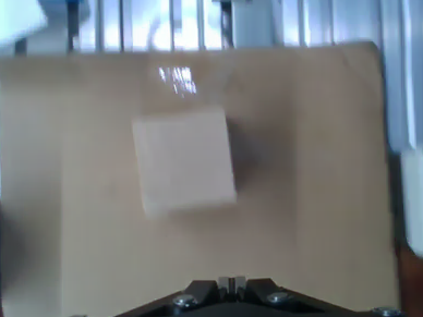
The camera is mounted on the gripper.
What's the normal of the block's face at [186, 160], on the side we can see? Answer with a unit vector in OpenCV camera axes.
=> [-0.01, -0.03, -1.00]
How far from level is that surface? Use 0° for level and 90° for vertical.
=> 1°
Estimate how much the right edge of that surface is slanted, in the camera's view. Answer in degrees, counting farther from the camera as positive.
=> -4
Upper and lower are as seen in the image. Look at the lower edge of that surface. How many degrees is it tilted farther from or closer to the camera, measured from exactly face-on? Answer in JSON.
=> {"direction": "closer", "degrees": 2}
